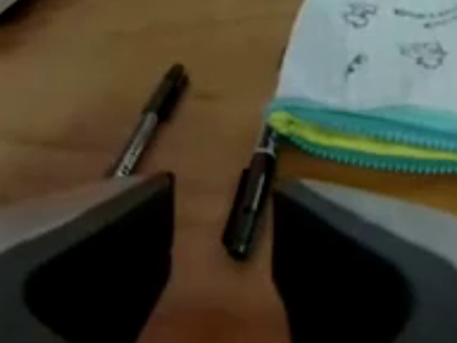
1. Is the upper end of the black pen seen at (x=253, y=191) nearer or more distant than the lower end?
More distant.
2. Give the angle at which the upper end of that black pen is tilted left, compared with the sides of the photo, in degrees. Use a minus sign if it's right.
-19
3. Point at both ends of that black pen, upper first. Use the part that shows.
(x=273, y=128) and (x=230, y=256)
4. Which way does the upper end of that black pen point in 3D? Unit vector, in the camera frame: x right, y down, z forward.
[0.33, -0.83, 0.46]
